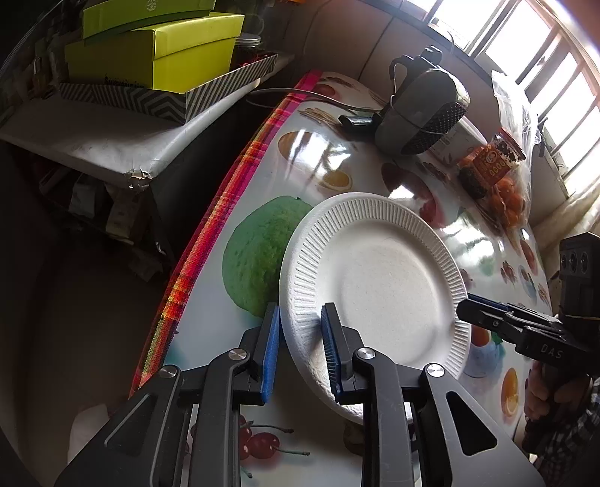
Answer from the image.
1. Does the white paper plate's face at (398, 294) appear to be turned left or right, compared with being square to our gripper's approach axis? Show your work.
Normal (right, down, forward): (0.32, -0.43, -0.84)
Fingers: (-0.02, -0.23, 0.97)
Result: right
